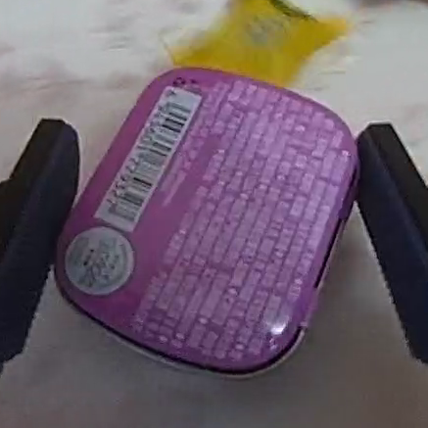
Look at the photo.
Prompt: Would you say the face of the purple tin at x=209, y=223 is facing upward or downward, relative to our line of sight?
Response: up

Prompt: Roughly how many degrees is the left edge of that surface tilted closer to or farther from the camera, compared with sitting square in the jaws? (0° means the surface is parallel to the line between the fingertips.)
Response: closer by 1°

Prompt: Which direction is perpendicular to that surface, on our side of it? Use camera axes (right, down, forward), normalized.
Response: x=0.03, y=-0.39, z=-0.92

